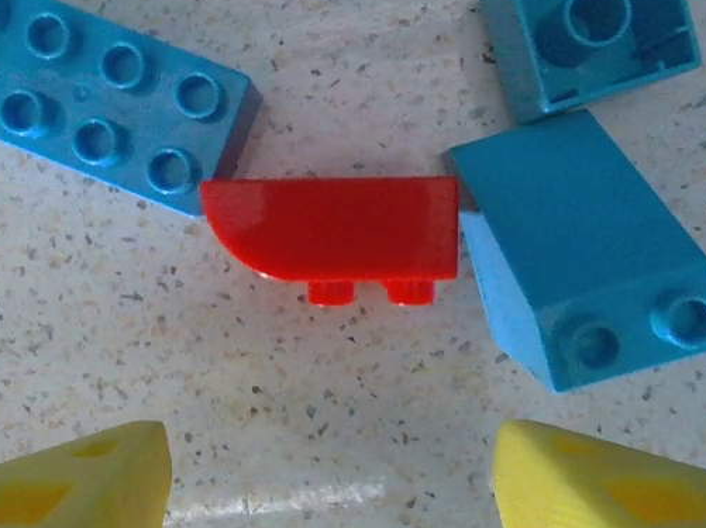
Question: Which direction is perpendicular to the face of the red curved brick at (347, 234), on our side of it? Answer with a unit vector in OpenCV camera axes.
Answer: (0.01, 0.12, -0.99)

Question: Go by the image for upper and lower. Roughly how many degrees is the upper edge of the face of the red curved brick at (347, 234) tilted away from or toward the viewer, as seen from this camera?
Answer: 4 degrees toward

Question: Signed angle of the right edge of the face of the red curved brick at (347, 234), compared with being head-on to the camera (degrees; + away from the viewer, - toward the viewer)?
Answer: 0

